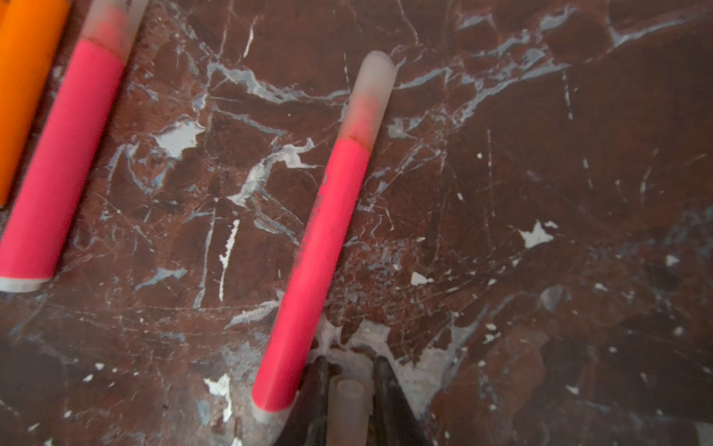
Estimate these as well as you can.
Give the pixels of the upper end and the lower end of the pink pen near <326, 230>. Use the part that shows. <383, 53> and <265, 420>
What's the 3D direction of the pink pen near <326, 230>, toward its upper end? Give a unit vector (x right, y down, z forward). [0.31, -0.94, 0.10]
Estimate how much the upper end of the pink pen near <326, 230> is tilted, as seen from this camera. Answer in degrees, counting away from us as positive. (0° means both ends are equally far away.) 3
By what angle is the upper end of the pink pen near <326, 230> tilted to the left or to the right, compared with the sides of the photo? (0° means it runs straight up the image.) 18° right
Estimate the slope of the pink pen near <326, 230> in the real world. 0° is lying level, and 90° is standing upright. 1°
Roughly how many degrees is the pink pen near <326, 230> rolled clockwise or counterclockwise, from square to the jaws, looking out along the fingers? 22° CW
